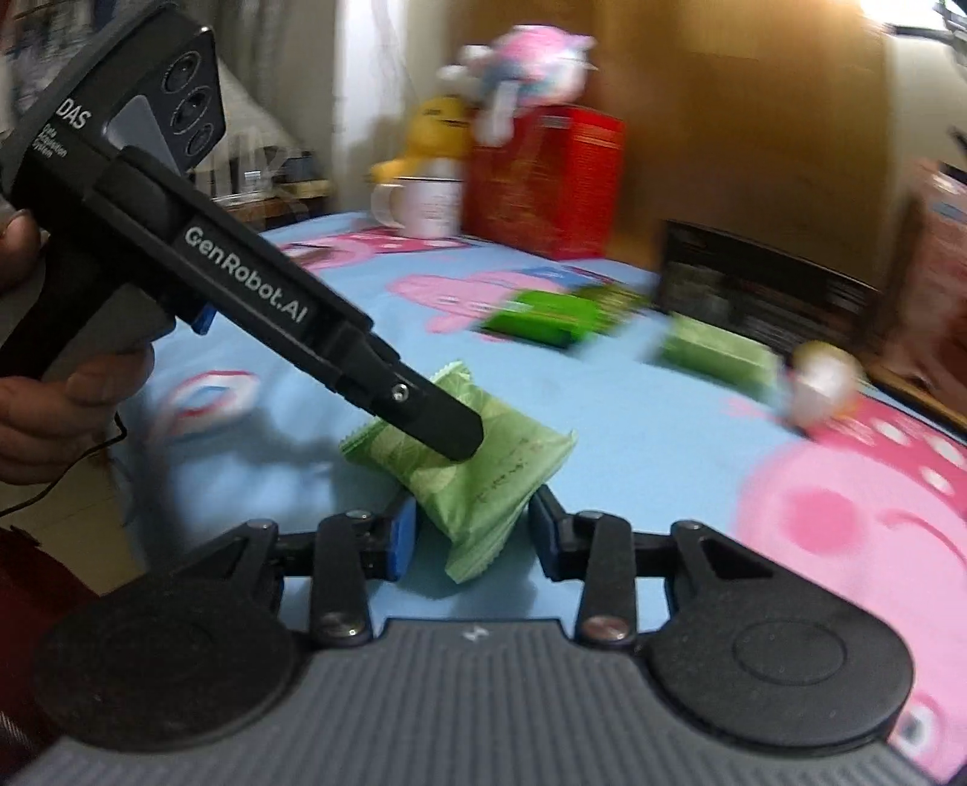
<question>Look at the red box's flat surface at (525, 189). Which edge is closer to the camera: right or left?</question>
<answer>right</answer>
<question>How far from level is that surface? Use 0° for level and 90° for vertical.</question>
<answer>87 deg</answer>
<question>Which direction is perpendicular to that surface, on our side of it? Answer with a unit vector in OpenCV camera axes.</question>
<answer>(-0.76, 0.25, -0.60)</answer>
